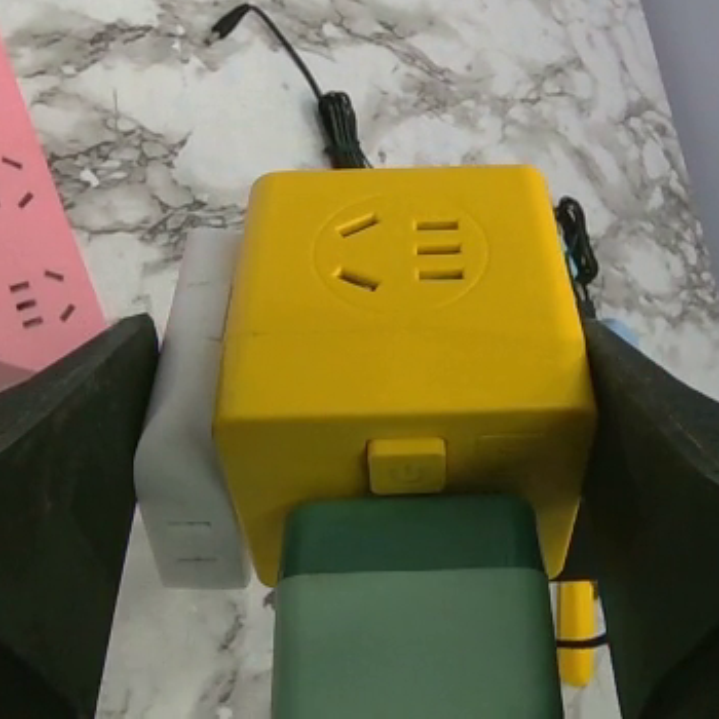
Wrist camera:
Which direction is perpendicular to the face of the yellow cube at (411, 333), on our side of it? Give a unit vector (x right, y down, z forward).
x=-0.05, y=-0.63, z=-0.78
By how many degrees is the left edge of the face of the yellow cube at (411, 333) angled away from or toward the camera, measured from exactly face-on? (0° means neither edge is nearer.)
Away by 1°
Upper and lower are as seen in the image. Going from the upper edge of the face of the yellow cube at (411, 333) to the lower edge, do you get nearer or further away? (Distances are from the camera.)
Nearer
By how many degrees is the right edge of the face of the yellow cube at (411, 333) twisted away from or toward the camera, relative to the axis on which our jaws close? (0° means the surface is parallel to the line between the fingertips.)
Toward by 1°
